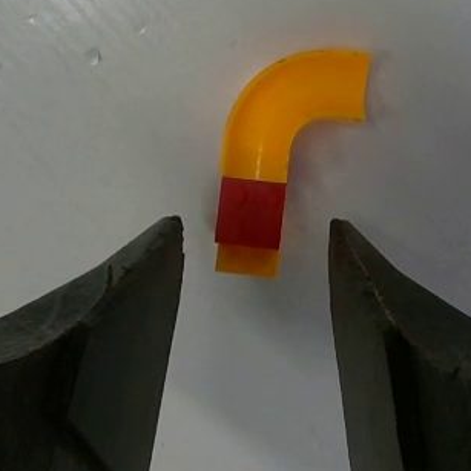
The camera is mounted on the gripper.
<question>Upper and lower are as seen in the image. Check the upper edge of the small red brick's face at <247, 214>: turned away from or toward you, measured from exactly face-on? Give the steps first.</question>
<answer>Normal (right, down, forward): x=-0.14, y=0.44, z=-0.88
Result: toward me</answer>
